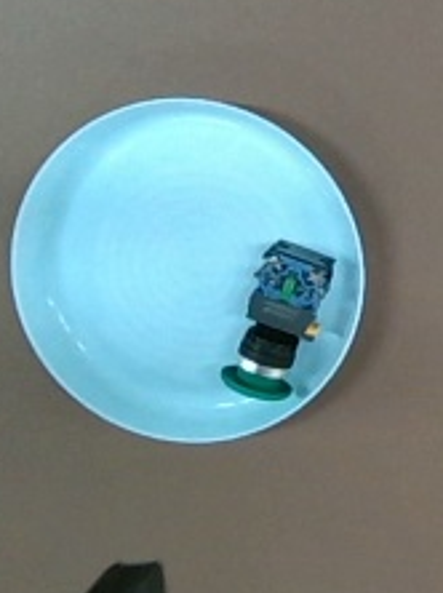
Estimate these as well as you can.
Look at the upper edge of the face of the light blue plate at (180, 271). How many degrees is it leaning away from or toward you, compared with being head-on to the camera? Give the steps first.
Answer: Normal (right, down, forward): x=-0.28, y=0.23, z=-0.93
Result: 12° toward me
